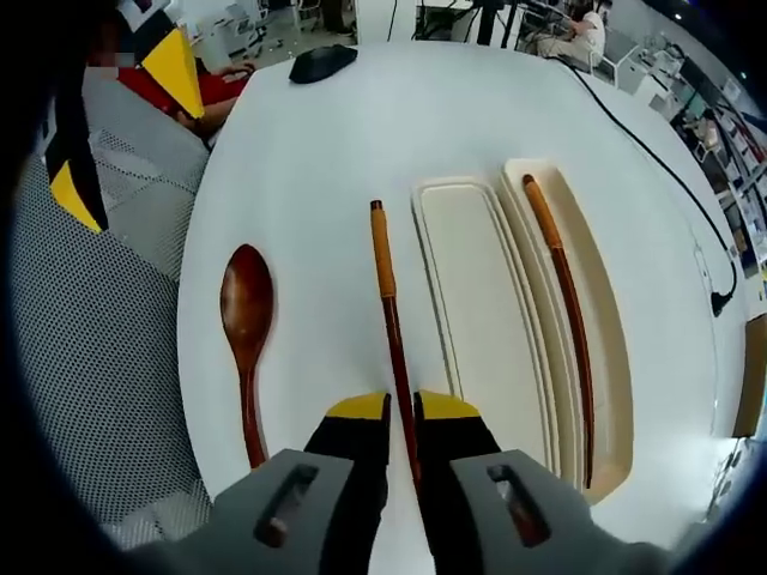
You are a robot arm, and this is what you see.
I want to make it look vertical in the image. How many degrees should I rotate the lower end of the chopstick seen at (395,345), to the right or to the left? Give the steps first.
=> Ends: lower (418,487); upper (375,200)
Result: turn it left by 9°
